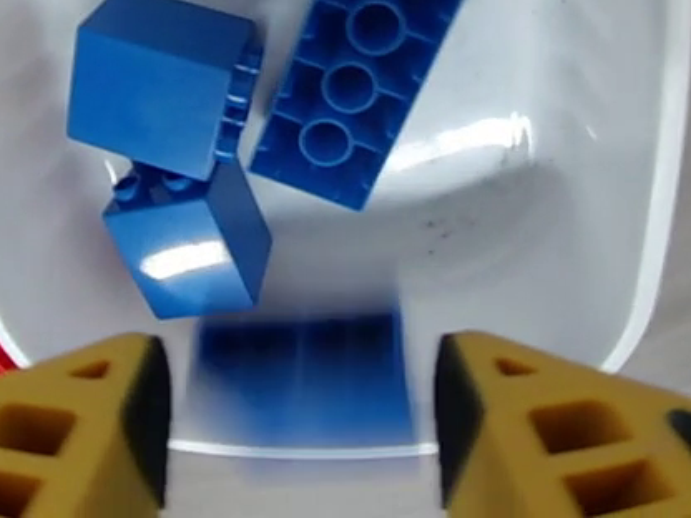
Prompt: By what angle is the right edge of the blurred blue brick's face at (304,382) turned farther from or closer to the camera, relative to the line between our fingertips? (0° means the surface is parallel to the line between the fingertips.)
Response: closer to the camera by 7°

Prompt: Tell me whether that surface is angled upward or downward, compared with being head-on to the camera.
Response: upward

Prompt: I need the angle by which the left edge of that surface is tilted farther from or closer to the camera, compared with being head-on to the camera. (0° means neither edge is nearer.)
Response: farther from the camera by 10°

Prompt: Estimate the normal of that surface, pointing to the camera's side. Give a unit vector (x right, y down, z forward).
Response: [-0.11, -0.67, -0.74]

